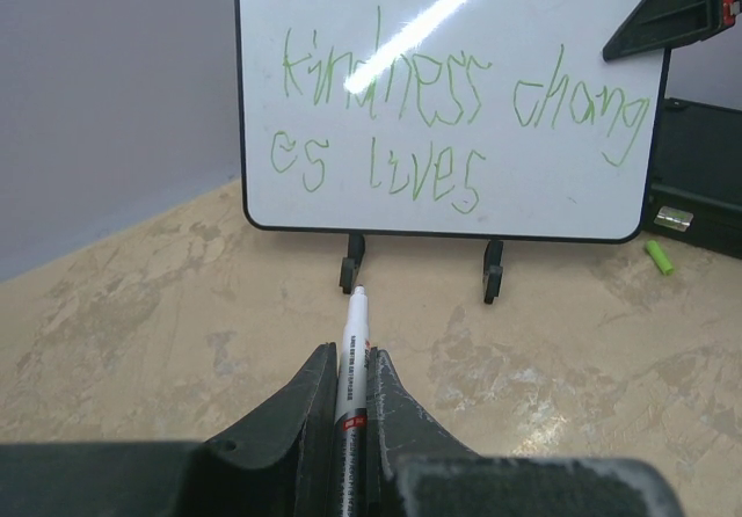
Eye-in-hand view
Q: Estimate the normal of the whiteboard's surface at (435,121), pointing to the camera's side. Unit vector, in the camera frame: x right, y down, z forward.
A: [-0.15, 0.18, -0.97]
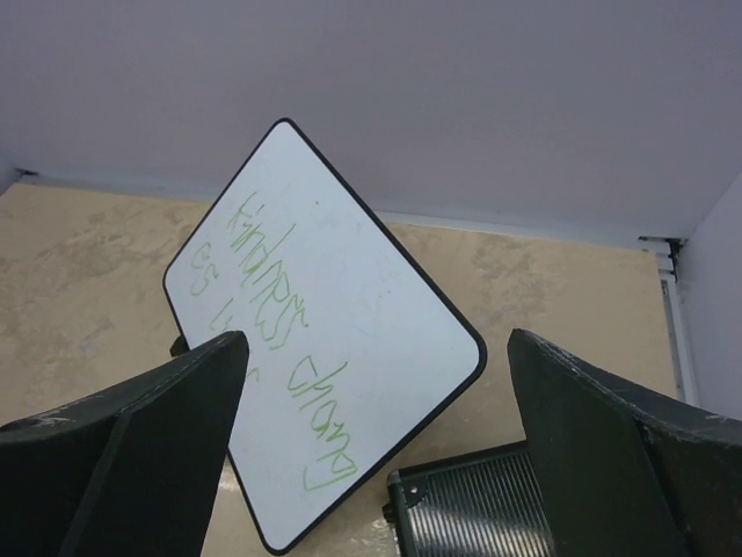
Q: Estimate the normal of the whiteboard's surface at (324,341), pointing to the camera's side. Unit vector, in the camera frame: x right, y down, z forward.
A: [-0.57, -0.23, -0.79]
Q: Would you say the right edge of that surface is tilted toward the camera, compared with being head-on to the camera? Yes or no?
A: Yes.
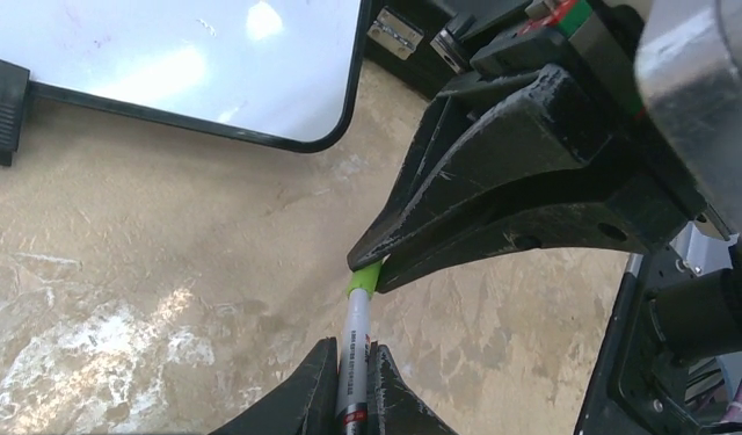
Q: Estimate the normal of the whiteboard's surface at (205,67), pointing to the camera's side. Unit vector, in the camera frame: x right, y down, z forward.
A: [0.44, 0.12, -0.89]
